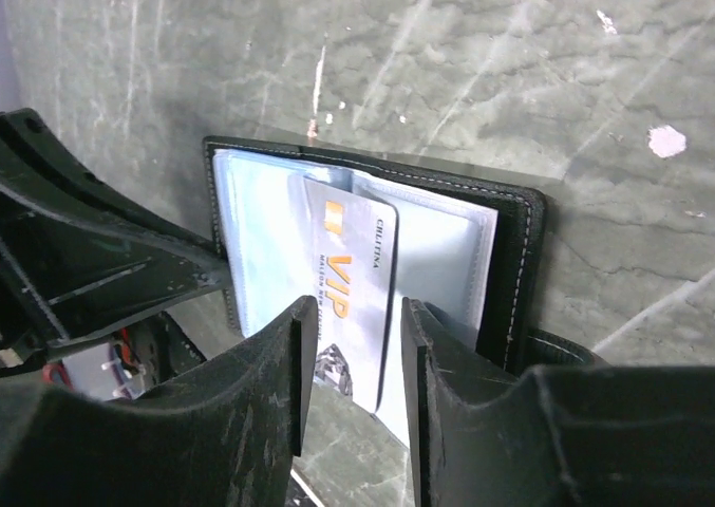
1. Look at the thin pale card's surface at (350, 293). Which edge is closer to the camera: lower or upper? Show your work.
Normal (right, down, forward): (-0.70, 0.23, -0.68)
Result: Upper
